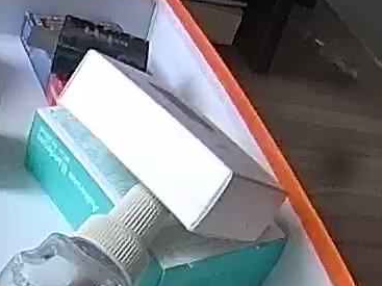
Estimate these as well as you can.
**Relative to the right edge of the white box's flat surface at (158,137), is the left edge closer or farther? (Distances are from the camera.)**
Farther

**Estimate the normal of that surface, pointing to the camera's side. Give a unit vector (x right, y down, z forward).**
x=-0.45, y=-0.12, z=-0.88

